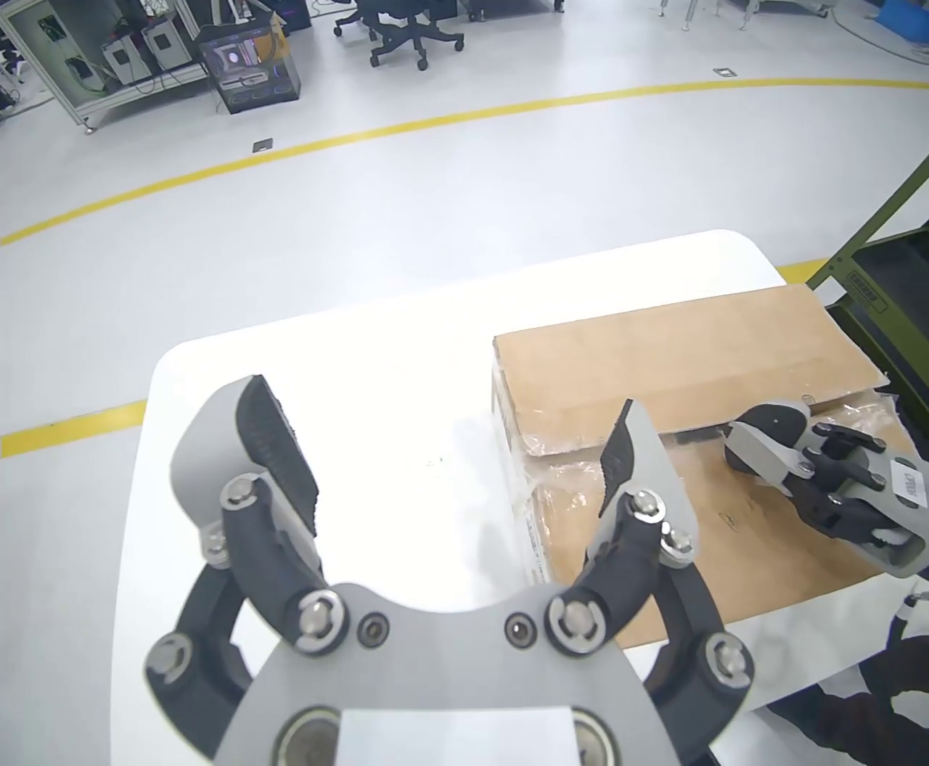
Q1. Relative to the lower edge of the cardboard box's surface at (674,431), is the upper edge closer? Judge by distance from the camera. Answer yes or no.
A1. No

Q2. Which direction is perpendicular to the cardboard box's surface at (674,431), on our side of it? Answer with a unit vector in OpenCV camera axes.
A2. [-0.05, -0.46, -0.89]

